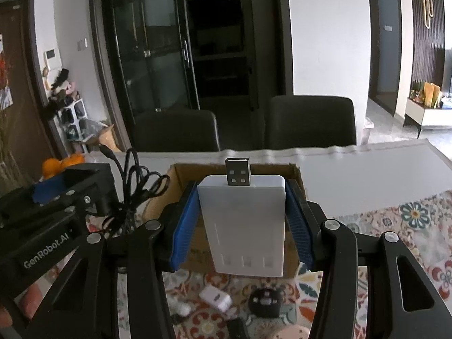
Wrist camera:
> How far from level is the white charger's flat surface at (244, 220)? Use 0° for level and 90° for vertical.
67 deg
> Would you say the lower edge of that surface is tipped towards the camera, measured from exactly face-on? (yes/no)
no
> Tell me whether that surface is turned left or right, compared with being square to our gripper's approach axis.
left
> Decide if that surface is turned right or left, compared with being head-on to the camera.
left
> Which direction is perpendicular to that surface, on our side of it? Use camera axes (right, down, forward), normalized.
(-0.26, 0.24, -0.93)
